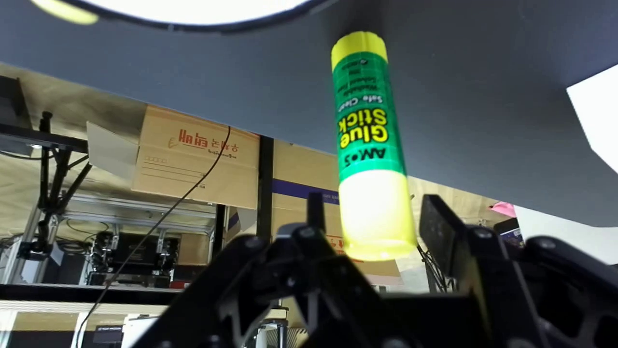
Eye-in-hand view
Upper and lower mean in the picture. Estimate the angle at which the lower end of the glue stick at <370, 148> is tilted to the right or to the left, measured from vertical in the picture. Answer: 7° right
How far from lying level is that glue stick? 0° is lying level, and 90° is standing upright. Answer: 86°
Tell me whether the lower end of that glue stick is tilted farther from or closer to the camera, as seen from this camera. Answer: Closer
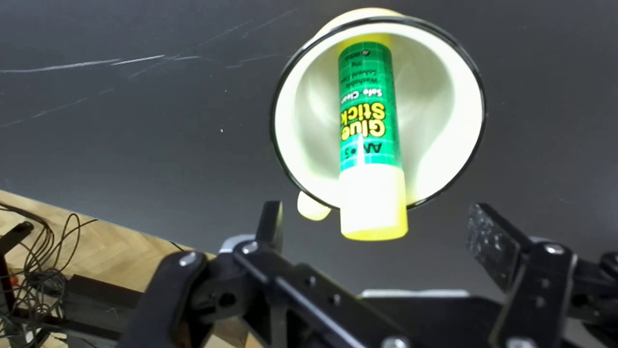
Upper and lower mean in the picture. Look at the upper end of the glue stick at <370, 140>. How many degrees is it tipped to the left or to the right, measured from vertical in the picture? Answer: 3° left
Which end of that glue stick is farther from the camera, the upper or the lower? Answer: Upper
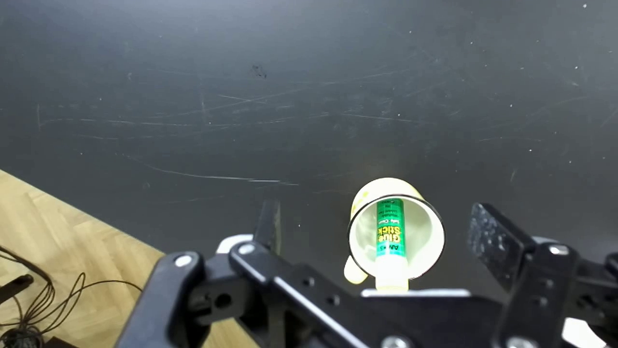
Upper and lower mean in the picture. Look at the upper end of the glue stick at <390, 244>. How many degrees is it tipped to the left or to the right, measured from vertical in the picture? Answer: 3° left
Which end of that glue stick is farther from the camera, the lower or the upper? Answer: Upper
